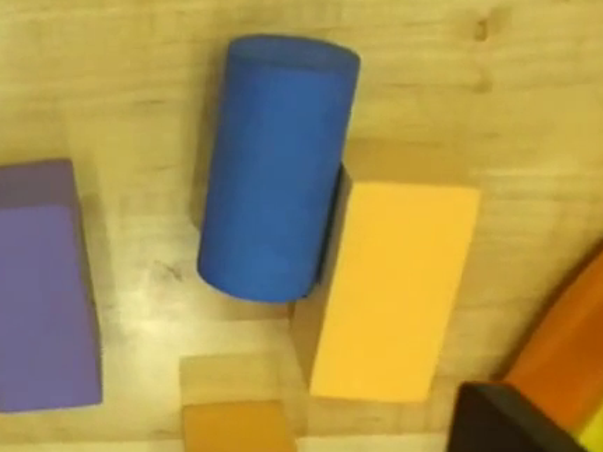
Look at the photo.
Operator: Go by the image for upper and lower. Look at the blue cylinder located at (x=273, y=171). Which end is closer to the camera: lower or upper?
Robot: Upper.
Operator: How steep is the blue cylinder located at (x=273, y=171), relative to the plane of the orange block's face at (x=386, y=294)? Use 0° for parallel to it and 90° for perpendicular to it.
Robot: 1 deg.
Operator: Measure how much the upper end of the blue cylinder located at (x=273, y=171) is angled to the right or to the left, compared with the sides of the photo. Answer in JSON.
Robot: {"direction": "right", "degrees": 8}
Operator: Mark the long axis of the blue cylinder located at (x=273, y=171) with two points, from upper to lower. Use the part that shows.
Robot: (x=291, y=36) and (x=255, y=300)
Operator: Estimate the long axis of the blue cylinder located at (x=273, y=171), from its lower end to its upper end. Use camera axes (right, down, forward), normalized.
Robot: (0.13, -0.91, -0.39)
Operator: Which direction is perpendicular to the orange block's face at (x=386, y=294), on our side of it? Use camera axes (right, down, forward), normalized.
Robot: (0.16, 0.42, -0.89)
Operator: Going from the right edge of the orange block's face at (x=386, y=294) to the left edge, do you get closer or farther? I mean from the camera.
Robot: Closer.
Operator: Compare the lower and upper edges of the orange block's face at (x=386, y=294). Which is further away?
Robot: Lower.
